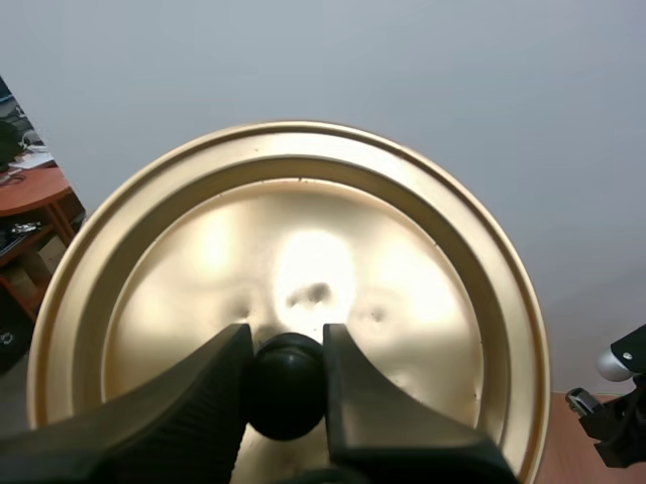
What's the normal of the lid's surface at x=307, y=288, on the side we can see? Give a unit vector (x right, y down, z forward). x=-0.03, y=-0.16, z=-0.99
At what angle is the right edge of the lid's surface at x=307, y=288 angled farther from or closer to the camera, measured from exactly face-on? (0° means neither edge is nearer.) 4° closer
